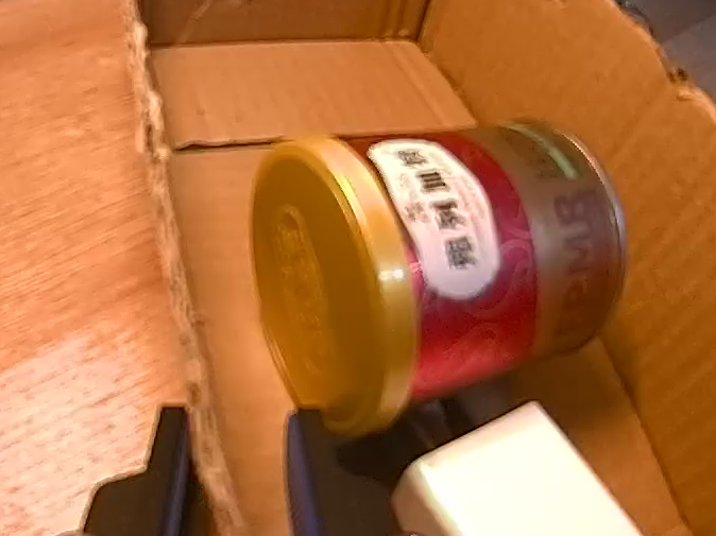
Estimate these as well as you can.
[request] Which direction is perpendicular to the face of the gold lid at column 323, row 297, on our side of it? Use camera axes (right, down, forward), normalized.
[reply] x=-0.83, y=0.22, z=-0.51
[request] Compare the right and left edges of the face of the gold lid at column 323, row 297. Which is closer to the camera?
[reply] the right edge
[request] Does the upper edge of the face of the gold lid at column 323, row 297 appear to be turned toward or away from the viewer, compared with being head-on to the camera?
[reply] toward the viewer
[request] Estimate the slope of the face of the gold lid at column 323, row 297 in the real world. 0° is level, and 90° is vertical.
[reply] 90°
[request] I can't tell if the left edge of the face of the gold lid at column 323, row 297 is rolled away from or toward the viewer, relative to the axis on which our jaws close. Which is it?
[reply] away from the viewer
